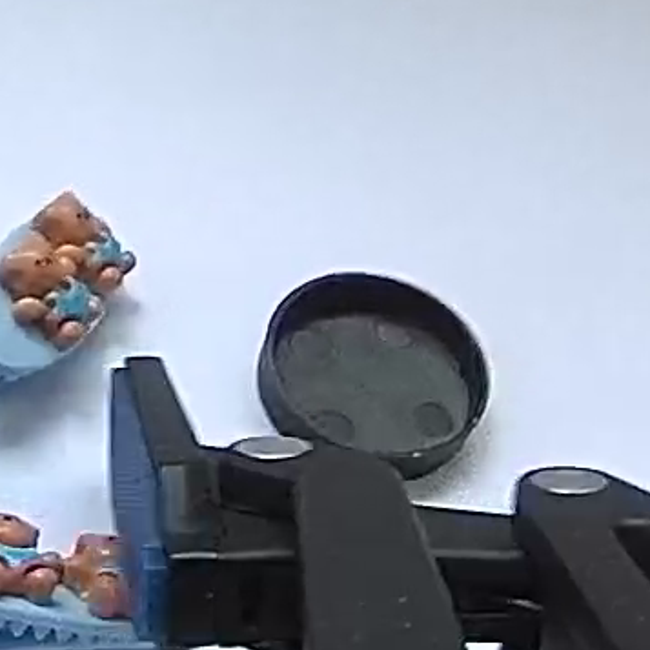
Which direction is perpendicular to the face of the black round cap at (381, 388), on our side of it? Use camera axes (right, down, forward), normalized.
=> (0.25, -0.61, -0.75)
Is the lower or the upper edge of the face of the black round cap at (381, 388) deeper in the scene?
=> The upper edge
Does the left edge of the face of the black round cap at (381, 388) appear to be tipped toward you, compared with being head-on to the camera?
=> Yes
